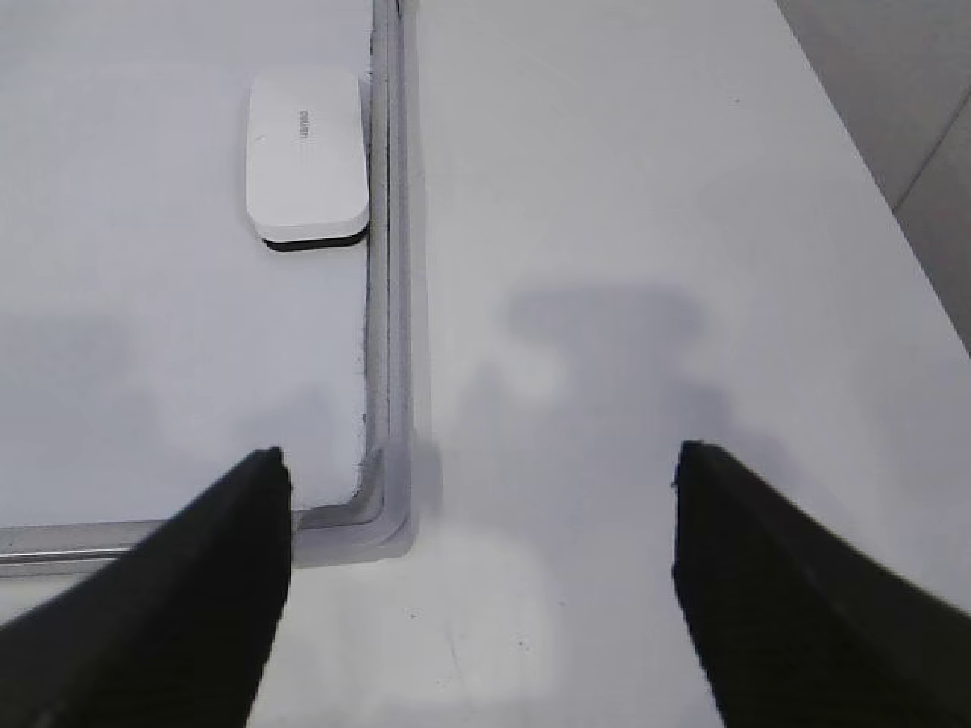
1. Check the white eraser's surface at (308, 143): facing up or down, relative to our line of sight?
Up
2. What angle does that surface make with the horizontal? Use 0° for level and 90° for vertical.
3°
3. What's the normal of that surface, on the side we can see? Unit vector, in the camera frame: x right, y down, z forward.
[0.01, -0.54, -0.84]
